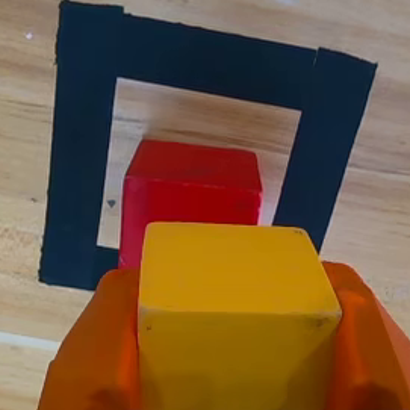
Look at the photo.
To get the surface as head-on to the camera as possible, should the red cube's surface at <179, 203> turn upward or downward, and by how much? Turn it up by 21°.
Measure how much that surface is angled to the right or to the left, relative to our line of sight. Left by 2°.
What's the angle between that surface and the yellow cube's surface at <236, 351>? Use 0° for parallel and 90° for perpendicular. 3°.
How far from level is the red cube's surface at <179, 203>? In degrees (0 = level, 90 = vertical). 2°.
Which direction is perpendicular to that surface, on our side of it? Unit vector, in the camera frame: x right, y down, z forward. [0.00, 0.36, -0.93]
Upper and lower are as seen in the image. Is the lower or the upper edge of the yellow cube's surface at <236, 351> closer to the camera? Upper.
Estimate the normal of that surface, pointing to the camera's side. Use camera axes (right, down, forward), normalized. [0.03, 0.39, -0.92]
